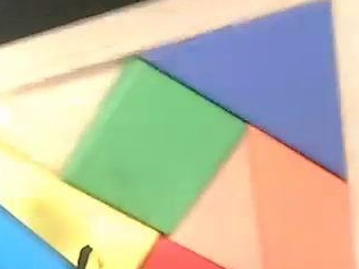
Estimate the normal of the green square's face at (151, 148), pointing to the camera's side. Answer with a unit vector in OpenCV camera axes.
[0.31, 0.20, -0.93]
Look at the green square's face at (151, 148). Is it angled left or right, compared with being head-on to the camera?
Right.
